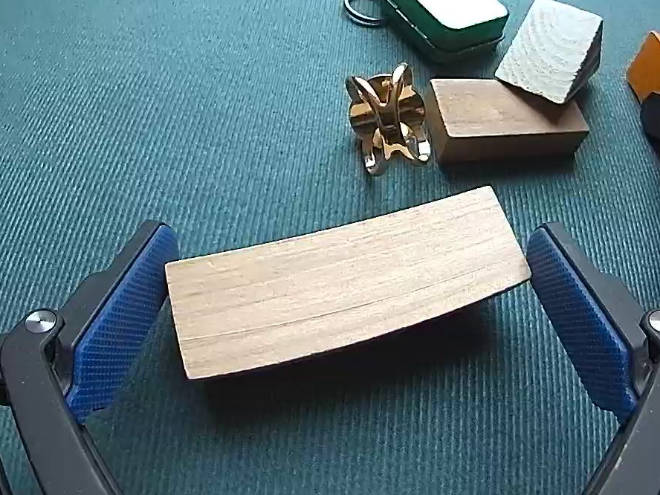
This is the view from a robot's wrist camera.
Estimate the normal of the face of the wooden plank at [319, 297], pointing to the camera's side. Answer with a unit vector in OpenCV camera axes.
x=0.03, y=-0.36, z=-0.93
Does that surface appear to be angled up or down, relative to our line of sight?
up
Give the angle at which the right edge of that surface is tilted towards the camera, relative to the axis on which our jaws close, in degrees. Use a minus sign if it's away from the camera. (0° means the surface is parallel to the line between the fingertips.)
-3
